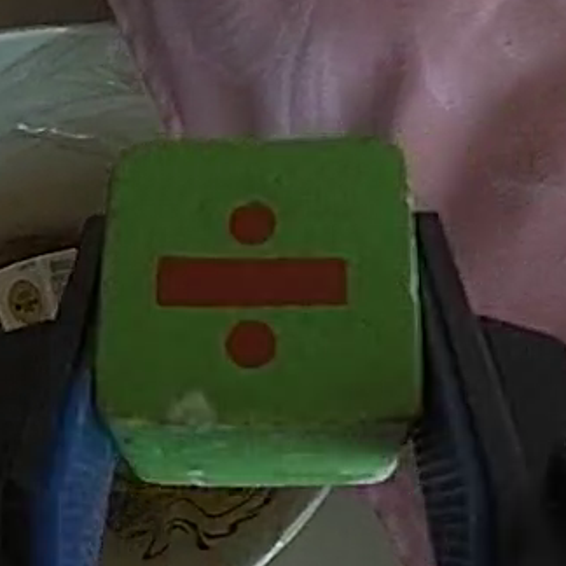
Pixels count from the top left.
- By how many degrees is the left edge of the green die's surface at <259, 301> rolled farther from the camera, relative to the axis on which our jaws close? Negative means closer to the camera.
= 1
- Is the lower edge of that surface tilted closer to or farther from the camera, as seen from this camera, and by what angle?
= 16 degrees closer
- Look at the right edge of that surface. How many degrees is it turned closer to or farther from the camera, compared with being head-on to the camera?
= 0 degrees
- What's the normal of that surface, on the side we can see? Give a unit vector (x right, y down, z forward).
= (0.01, -0.30, -0.95)
